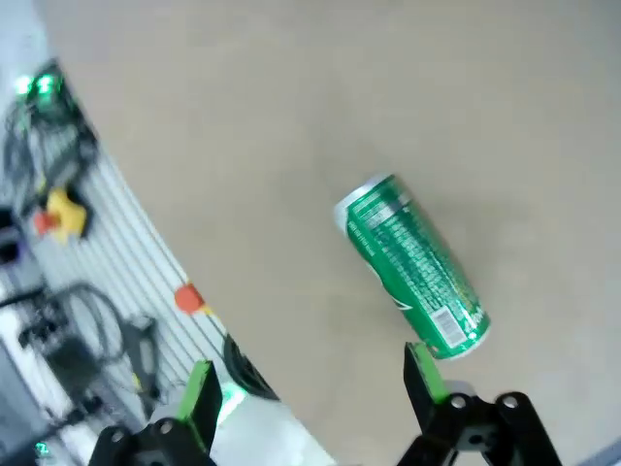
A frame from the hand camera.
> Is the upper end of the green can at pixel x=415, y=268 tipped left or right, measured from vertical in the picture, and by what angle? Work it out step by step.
Ends: upper x=360, y=186; lower x=468, y=352
Result: left by 33 degrees
